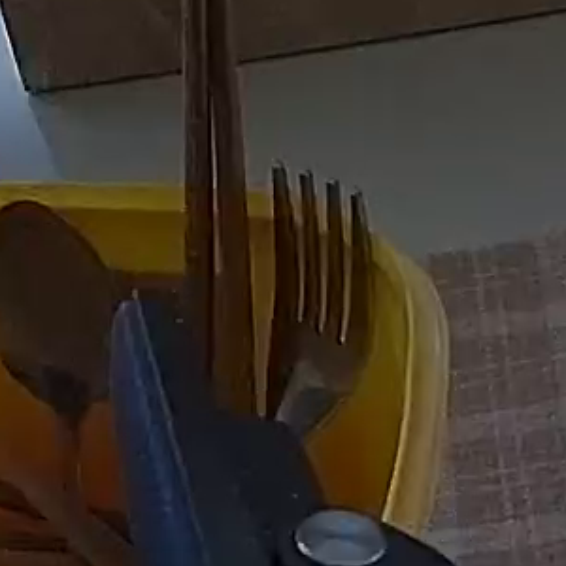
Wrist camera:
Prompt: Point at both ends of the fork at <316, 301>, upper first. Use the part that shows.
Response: <321, 167> and <309, 435>

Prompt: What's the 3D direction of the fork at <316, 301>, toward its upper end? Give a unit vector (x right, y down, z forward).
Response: x=0.01, y=-0.88, z=-0.47

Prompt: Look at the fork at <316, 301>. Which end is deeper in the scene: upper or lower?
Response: the lower end

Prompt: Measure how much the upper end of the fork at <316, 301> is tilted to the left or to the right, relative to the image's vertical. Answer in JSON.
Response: {"direction": "right", "degrees": 2}

